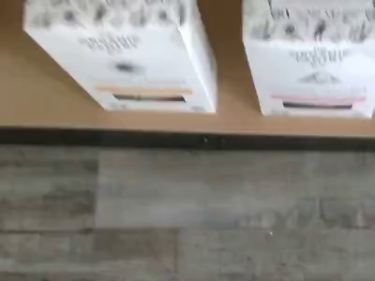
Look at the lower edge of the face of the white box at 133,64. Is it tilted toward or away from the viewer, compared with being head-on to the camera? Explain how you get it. Normal (right, down, forward): [-0.05, 0.95, -0.30]
Result: Away.
